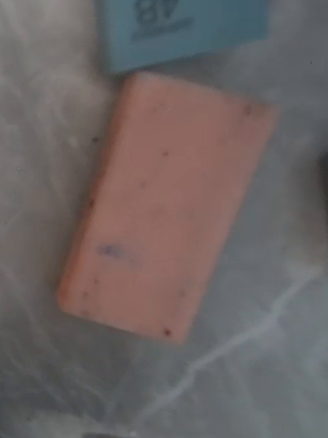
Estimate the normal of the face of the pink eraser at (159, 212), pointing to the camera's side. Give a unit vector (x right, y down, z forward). (0.30, 0.22, -0.93)
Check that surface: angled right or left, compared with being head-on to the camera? right
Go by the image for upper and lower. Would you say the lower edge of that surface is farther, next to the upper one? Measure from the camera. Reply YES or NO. YES
